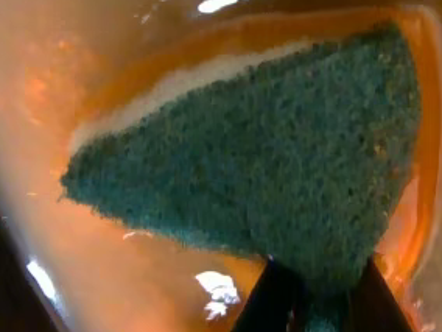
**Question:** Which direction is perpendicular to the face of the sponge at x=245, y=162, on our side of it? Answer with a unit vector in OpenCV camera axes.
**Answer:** x=-0.30, y=0.29, z=-0.91

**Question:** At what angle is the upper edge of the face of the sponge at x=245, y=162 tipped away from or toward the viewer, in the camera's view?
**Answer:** 17° toward

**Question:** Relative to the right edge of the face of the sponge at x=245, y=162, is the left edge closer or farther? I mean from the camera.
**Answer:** Farther

